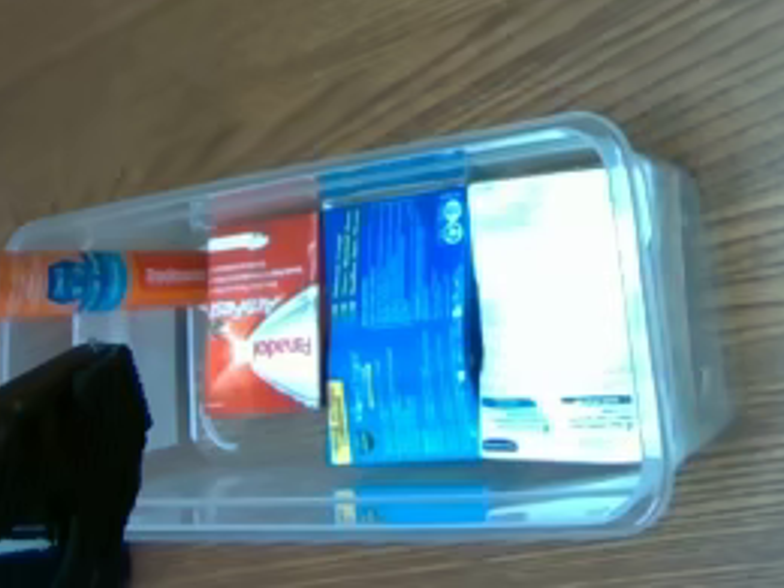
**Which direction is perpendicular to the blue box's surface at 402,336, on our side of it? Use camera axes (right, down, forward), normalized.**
x=-0.66, y=0.03, z=-0.75

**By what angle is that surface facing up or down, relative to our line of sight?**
down by 5 deg

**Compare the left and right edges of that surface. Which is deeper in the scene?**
the left edge

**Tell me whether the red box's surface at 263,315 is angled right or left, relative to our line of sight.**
left

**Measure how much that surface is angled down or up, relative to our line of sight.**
down by 2 deg

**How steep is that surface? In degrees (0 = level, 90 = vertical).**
1 deg

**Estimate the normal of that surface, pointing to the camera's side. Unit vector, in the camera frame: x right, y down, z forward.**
x=-0.61, y=0.03, z=-0.79

